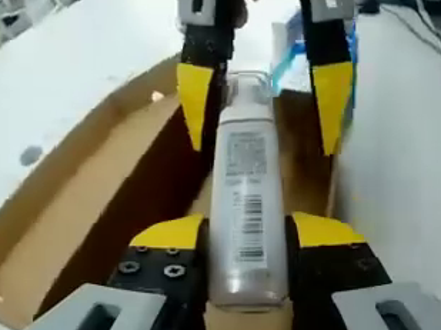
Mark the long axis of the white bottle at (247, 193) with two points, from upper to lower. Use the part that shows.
(247, 73) and (247, 310)

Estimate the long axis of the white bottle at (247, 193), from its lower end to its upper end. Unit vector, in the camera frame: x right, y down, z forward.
(0.06, -0.80, 0.60)

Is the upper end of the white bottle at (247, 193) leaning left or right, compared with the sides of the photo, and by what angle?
0°

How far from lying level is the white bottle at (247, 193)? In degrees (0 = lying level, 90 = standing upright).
3°

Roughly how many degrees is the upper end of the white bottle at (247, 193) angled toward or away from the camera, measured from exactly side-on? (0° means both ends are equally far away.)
38° away from the camera

